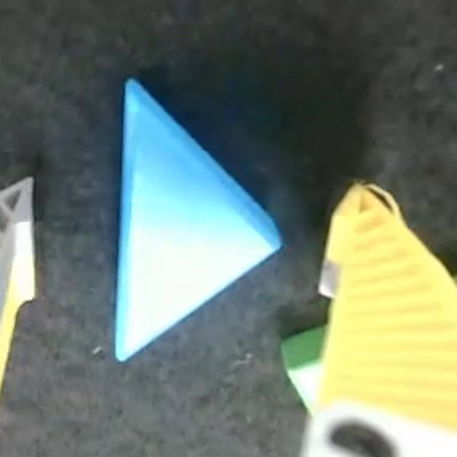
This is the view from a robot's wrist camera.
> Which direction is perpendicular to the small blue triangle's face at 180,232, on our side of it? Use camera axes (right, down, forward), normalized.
[0.12, 0.51, -0.85]
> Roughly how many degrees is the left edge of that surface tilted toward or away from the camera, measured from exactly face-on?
Toward by 5°.
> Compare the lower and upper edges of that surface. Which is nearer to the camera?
Upper.
